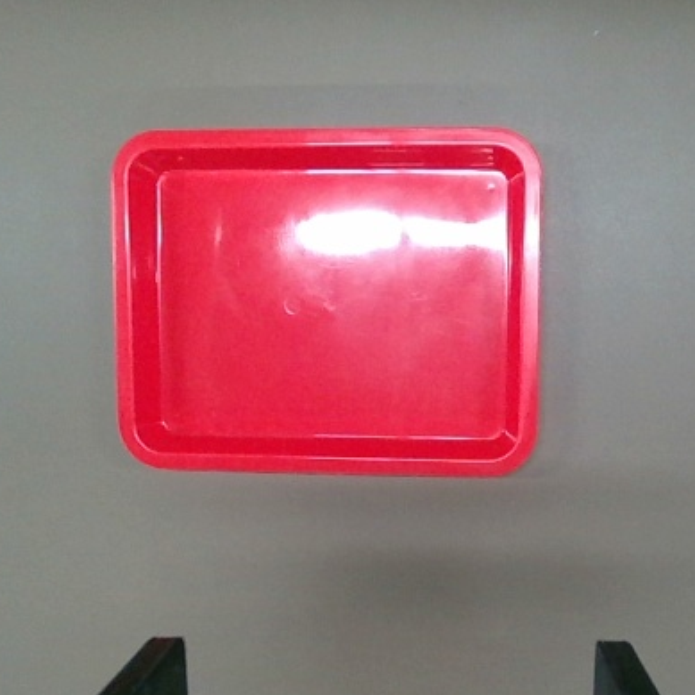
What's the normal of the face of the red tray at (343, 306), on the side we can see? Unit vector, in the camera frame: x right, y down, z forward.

(-0.18, 0.03, -0.98)

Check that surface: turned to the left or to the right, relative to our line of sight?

Left.

